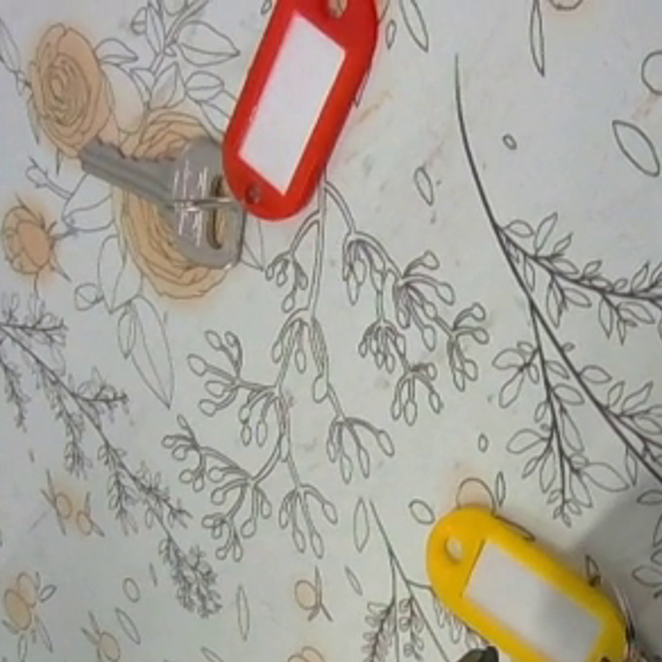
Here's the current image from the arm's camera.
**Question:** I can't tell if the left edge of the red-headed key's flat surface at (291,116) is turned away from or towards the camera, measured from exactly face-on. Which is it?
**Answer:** away

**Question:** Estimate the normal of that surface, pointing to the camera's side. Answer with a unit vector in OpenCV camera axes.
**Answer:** x=-0.64, y=0.04, z=-0.77

